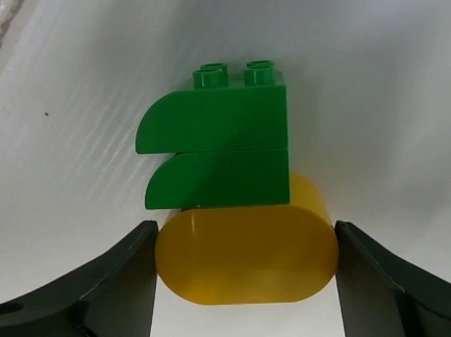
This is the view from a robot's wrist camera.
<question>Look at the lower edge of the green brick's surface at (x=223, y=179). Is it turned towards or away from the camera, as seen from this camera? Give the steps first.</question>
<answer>Normal (right, down, forward): [-0.09, 0.29, -0.95]
Result: Away from the camera</answer>
